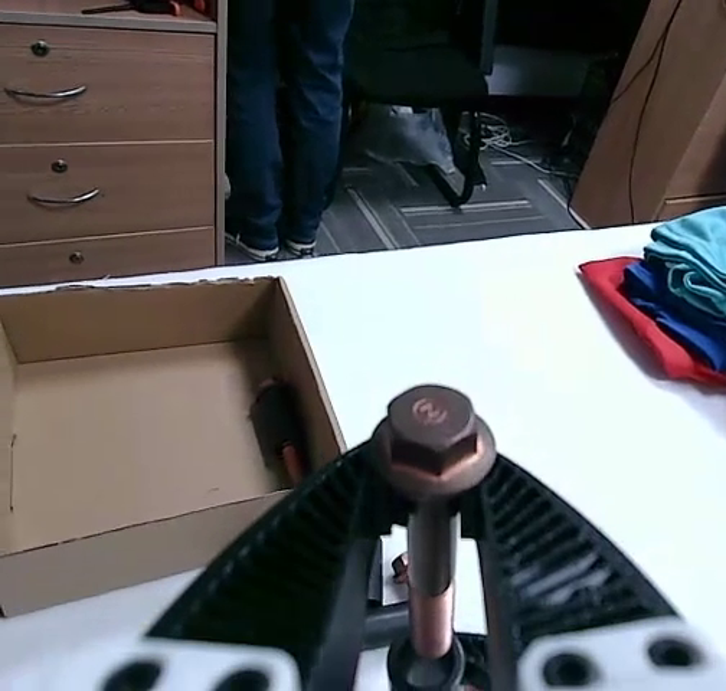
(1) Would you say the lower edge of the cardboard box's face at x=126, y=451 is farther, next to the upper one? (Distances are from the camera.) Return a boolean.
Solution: false
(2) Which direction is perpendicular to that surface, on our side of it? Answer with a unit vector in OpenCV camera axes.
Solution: (0.14, -0.71, -0.69)
